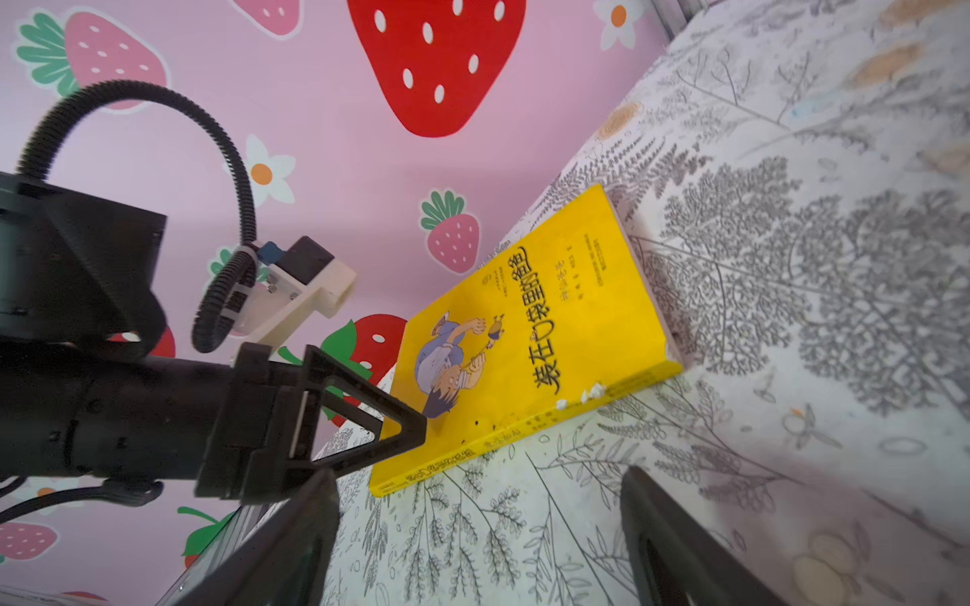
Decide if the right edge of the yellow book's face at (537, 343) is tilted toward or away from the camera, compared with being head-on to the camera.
Toward.
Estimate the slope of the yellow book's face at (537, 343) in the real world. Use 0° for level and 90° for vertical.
4 deg.
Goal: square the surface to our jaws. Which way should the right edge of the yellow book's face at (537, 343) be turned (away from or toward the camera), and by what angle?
Turn it away from the camera by 43 deg.
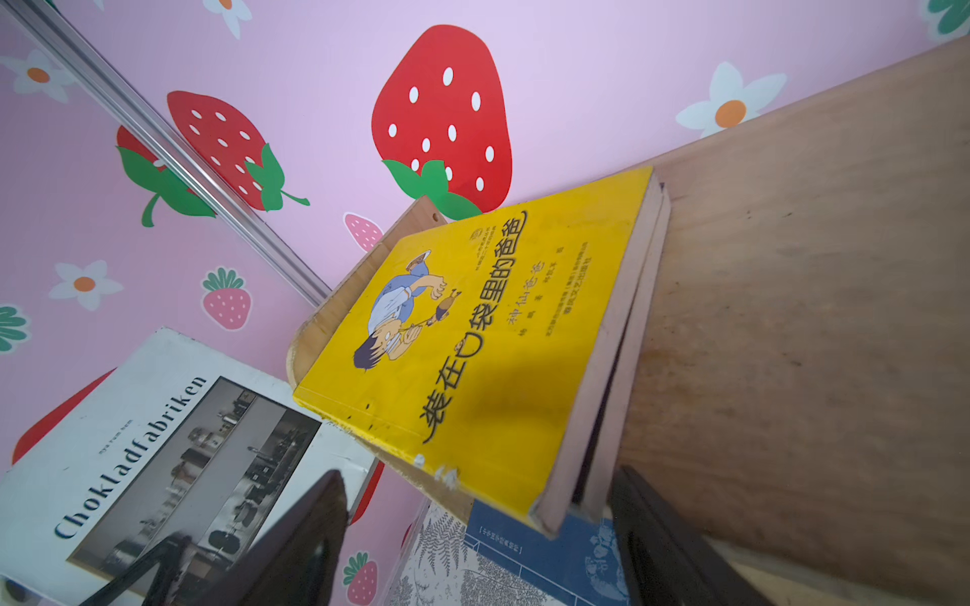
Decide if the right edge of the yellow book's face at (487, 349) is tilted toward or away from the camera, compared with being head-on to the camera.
Toward.
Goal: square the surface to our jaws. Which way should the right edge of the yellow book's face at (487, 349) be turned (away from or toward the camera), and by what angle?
Turn it away from the camera by 35 deg.
